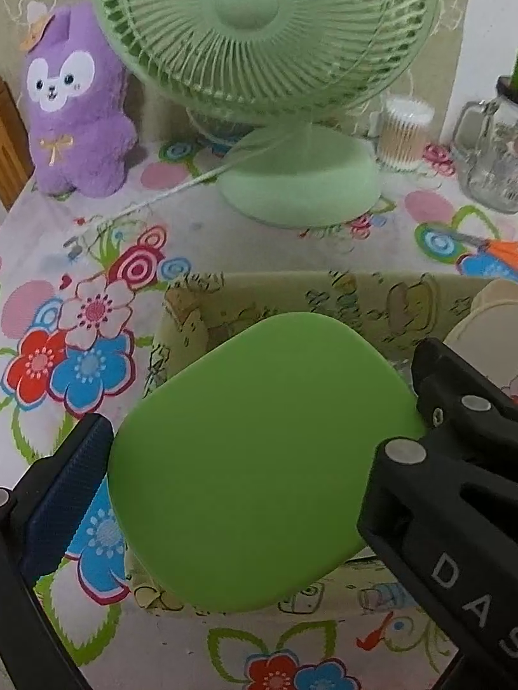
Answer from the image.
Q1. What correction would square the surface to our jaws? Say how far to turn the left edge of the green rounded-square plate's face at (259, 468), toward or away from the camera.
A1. Turn it toward the camera by 8 degrees

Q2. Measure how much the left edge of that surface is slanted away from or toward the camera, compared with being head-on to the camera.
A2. Away from the camera by 7 degrees

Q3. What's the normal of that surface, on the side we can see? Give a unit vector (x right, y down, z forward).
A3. (-0.12, -0.36, -0.92)

